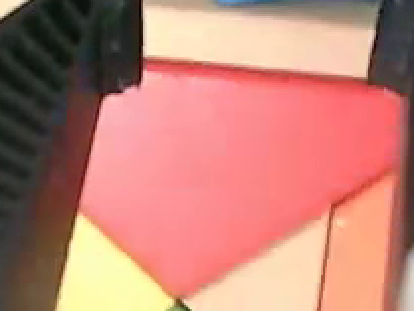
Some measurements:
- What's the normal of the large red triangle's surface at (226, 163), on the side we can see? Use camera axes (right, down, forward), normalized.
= x=-0.10, y=0.57, z=-0.81
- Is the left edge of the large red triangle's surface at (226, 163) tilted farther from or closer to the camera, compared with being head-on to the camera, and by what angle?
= 6 degrees farther
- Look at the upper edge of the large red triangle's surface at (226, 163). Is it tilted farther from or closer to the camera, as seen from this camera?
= closer
